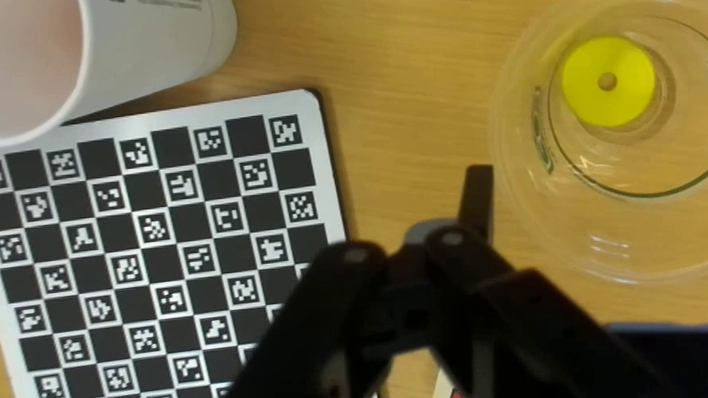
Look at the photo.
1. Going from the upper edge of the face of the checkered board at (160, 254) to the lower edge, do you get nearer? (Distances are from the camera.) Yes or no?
No.
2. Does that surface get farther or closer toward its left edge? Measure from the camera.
Farther.
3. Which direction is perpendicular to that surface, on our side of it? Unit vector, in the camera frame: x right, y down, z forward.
x=-0.30, y=0.27, z=-0.91
